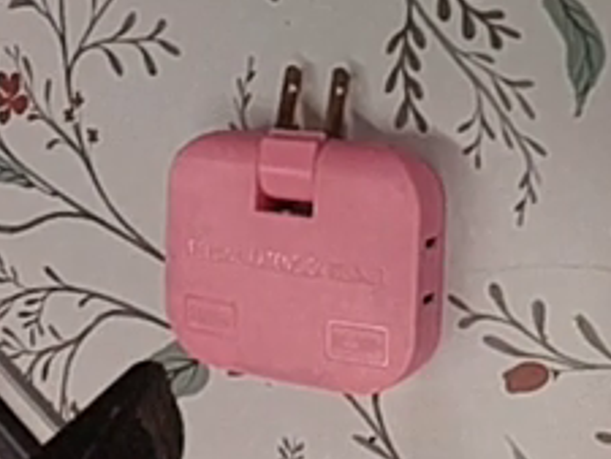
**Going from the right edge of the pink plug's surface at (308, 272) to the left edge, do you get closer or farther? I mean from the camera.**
Farther

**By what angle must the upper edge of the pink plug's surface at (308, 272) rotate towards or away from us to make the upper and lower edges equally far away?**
Turn it away from us by 7 degrees

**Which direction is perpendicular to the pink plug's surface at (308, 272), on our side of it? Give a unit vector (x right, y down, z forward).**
x=-0.46, y=0.06, z=-0.89

